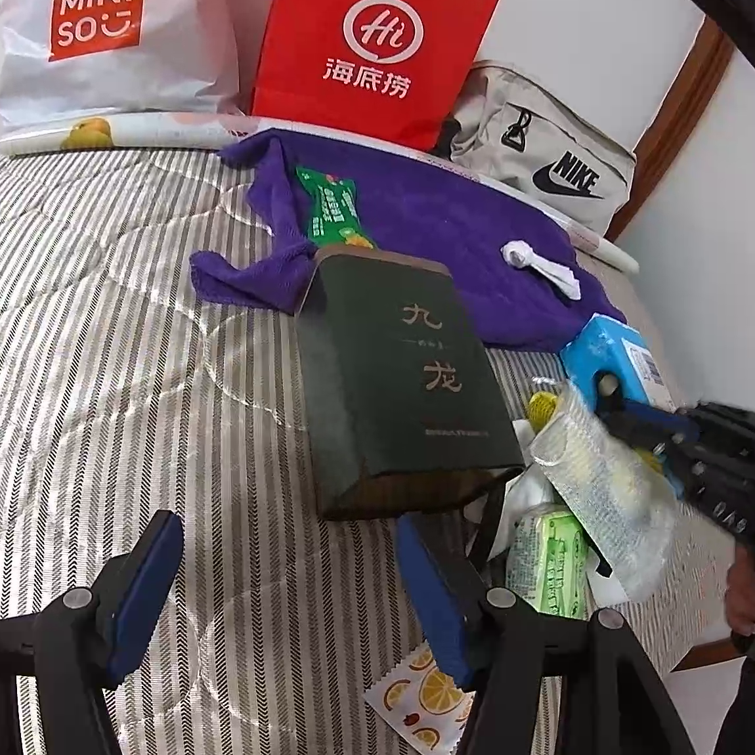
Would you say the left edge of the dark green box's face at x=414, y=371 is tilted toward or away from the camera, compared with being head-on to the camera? toward
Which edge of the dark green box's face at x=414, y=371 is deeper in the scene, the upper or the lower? upper
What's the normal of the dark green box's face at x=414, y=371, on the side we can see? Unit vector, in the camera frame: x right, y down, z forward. x=0.37, y=-0.55, z=-0.75
